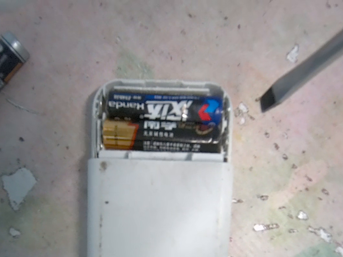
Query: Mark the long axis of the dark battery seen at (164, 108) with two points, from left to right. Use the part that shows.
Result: (105, 106) and (223, 111)
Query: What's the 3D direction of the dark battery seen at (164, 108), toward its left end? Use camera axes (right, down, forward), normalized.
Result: [-1.00, -0.06, -0.02]
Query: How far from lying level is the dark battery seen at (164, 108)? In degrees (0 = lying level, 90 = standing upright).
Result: 4°.
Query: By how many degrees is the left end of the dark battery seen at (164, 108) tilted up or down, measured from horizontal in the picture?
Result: 3° up.
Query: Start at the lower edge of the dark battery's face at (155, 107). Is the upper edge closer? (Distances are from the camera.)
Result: No.
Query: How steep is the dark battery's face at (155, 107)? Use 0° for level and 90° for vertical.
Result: 4°.
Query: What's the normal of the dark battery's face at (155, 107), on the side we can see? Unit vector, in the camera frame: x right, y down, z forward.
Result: [0.04, -0.31, -0.95]
